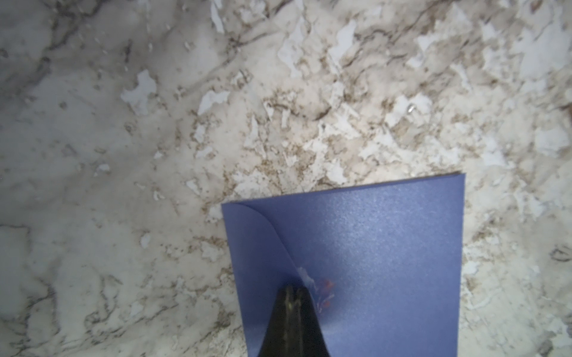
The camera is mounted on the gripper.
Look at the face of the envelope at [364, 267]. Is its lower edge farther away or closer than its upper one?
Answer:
Farther away.
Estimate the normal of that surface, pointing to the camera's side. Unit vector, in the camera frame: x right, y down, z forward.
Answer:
(0.04, 0.17, -0.99)
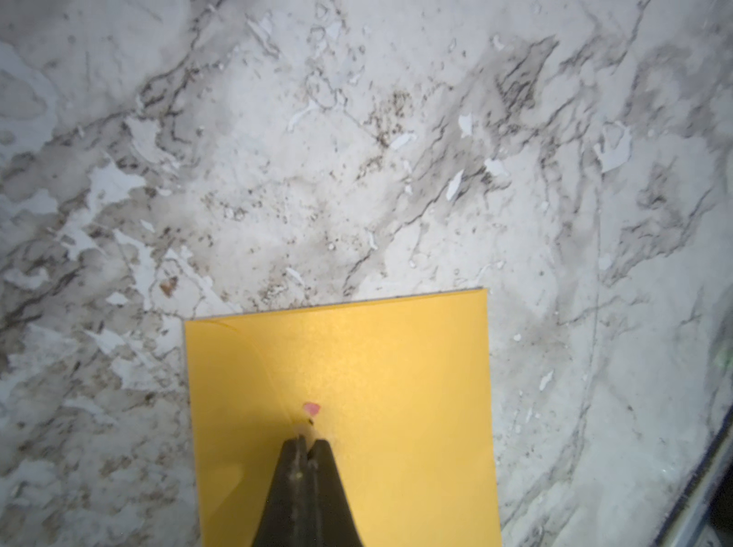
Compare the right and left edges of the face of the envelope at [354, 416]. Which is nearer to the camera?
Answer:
Left.
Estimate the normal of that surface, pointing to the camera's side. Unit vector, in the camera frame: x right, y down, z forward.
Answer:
(0.47, 0.00, -0.88)
